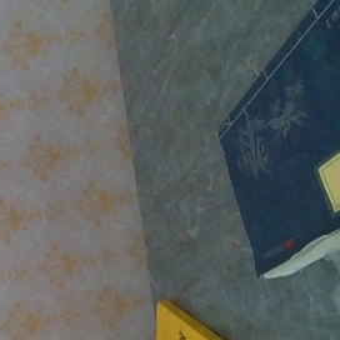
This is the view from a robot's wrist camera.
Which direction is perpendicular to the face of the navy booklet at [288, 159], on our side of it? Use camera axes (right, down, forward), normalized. [-0.90, 0.03, -0.44]
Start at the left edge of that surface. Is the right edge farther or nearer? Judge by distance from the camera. nearer
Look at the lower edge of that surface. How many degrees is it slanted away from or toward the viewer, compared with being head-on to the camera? away from the viewer by 1°
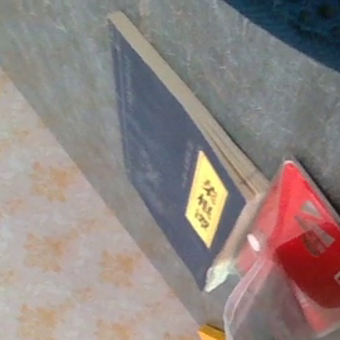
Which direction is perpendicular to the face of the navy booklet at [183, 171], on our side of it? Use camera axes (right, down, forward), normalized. [-0.84, 0.45, -0.31]
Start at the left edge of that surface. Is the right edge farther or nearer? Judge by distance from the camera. nearer
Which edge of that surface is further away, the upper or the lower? the lower edge
